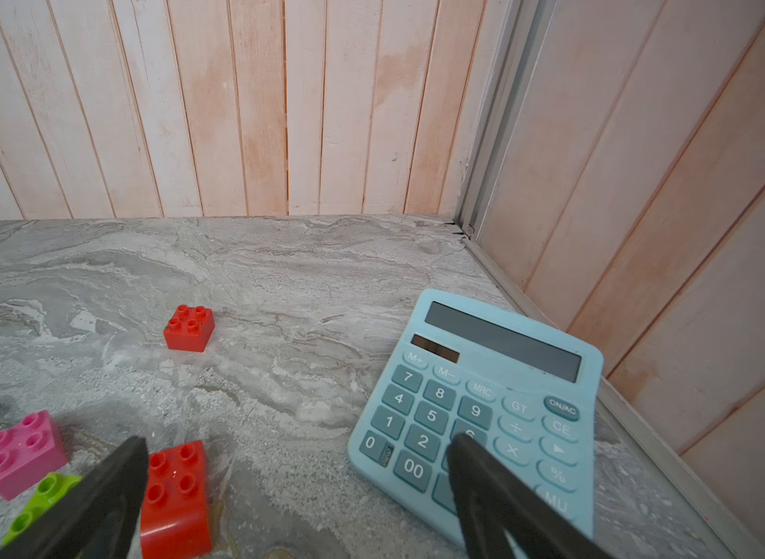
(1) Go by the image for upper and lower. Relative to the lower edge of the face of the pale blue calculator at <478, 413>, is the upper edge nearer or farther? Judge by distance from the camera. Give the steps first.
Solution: Normal (right, down, forward): (0.03, -0.72, -0.69)
Result: Farther.
